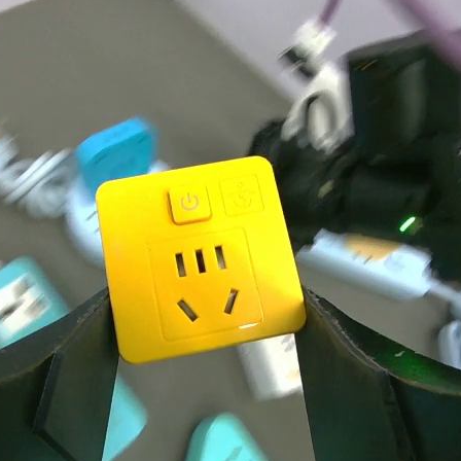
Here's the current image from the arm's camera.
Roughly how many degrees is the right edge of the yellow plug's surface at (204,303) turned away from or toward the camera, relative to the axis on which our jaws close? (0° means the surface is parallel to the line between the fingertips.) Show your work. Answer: Normal (right, down, forward): (0.12, -0.23, -0.97)
Line between the fingertips: (1.00, 0.00, 0.04)
Result: Away from the camera by 5 degrees
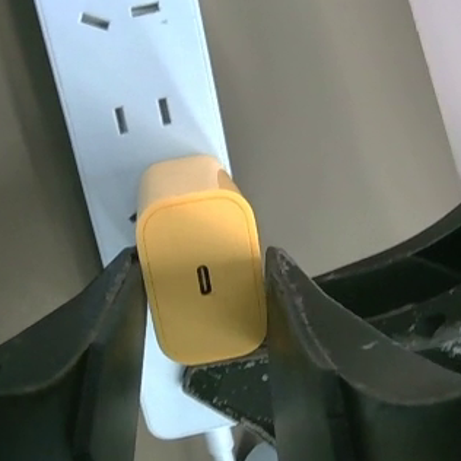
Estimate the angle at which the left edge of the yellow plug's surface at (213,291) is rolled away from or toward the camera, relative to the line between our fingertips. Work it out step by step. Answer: Normal (right, down, forward): (0.13, 0.32, -0.94)
Line between the fingertips: (1.00, 0.00, 0.03)
Result: Toward the camera by 6 degrees
